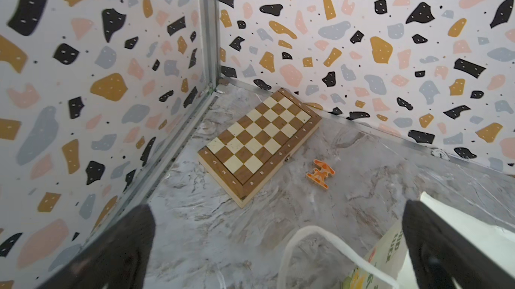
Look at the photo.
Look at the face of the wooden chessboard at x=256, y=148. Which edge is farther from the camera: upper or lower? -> upper
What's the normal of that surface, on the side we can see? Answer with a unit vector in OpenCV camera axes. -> x=0.07, y=-0.55, z=-0.83
